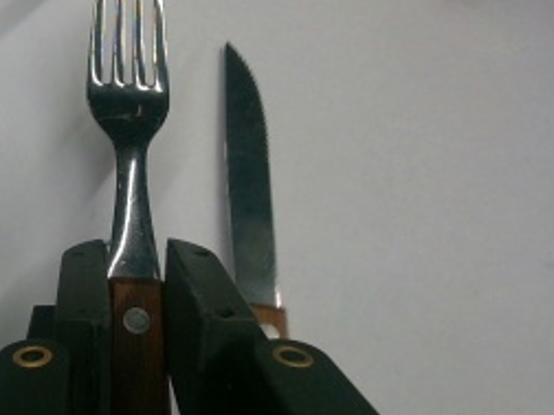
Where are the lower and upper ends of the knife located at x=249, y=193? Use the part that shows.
x=261, y=338 and x=237, y=42
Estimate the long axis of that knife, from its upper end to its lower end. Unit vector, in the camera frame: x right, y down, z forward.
[0.10, 0.85, -0.53]
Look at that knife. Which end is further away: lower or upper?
The upper end
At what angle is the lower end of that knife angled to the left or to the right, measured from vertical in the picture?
5 deg to the right
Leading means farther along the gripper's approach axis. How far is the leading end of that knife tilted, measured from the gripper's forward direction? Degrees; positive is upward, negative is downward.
45
